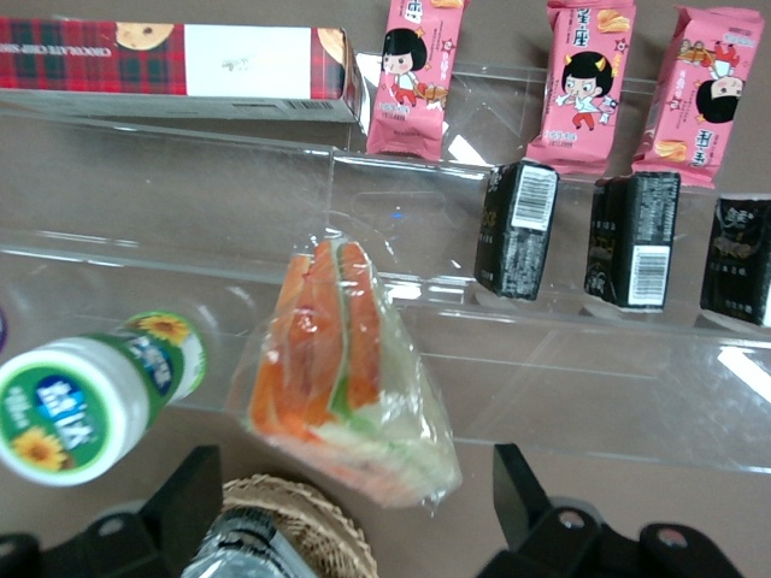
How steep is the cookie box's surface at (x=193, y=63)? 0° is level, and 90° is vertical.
1°
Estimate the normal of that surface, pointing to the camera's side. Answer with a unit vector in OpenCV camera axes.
x=-0.04, y=0.16, z=-0.99
